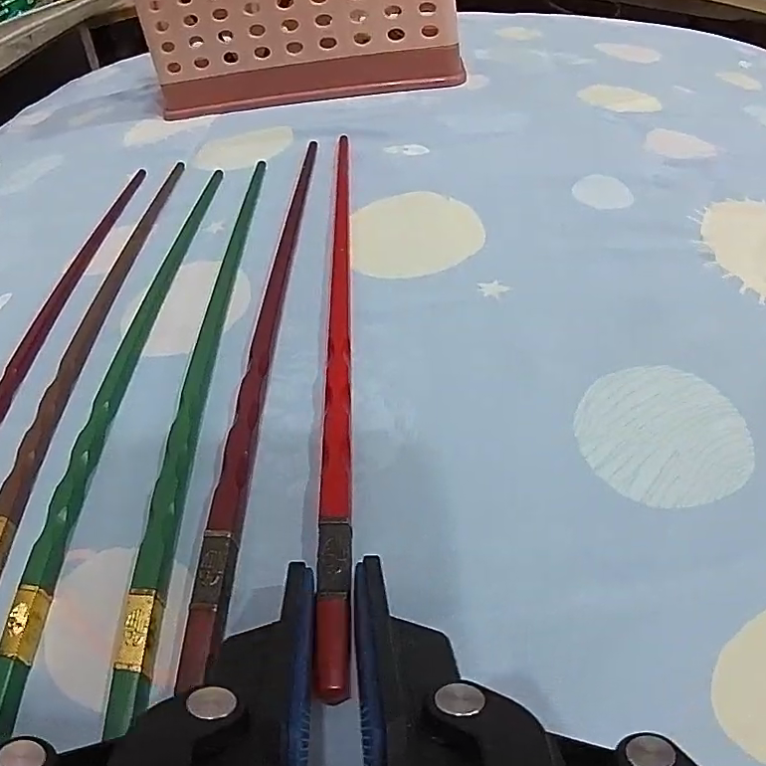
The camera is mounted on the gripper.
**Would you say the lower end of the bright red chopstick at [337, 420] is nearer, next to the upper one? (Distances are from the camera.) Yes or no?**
yes

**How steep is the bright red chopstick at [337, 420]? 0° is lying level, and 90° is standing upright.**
0°

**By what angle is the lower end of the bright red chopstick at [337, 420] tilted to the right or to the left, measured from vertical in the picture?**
1° to the left

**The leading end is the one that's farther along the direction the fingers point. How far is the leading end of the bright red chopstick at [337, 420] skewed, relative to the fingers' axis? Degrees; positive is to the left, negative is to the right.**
-1

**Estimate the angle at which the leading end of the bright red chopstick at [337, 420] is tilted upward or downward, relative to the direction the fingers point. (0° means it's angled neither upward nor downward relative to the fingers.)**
36° upward

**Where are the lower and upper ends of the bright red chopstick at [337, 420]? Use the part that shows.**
[330, 703] and [344, 136]

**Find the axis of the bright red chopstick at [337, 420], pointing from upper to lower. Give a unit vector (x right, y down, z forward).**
(0.03, 0.72, -0.69)

